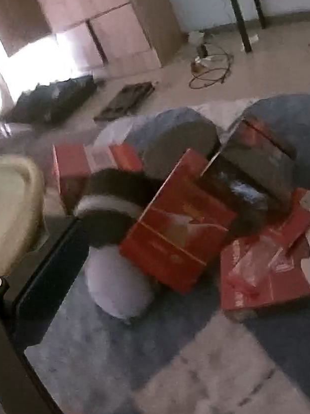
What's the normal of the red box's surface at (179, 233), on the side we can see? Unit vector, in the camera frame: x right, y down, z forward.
x=0.05, y=0.04, z=-1.00
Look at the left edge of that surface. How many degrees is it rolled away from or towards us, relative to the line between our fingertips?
Towards us by 13°.
